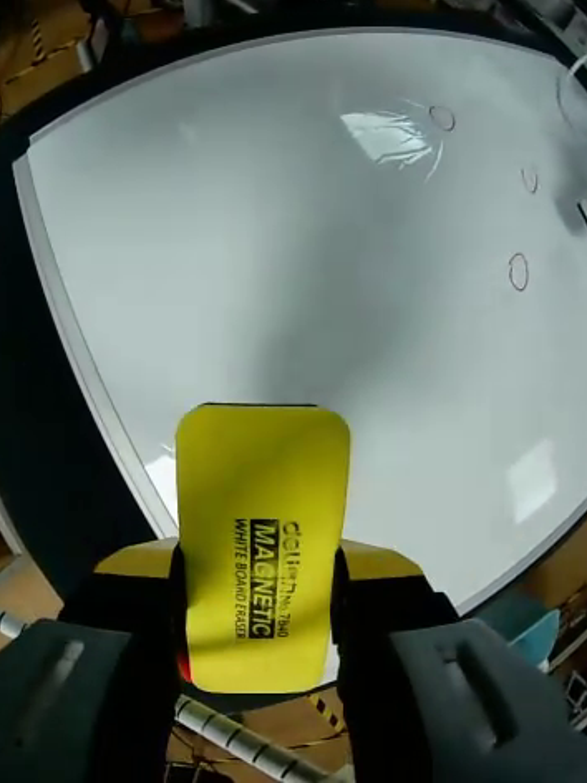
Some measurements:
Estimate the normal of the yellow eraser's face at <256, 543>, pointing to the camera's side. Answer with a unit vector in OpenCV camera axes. [0.09, -0.04, -0.99]
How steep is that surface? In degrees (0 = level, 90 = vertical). 5°
